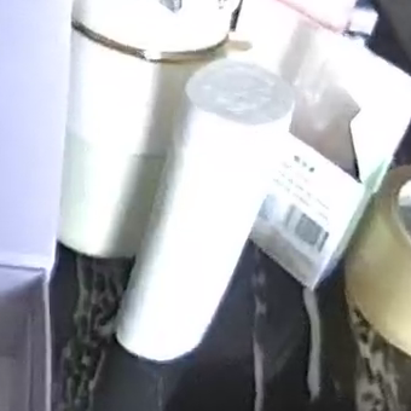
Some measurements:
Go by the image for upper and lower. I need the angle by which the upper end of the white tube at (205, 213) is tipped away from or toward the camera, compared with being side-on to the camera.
toward the camera by 38 degrees
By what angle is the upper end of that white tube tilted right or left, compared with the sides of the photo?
right by 20 degrees
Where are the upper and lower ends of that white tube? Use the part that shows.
(253, 62) and (145, 360)
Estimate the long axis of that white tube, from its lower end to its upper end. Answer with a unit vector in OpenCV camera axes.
[0.28, -0.76, -0.59]
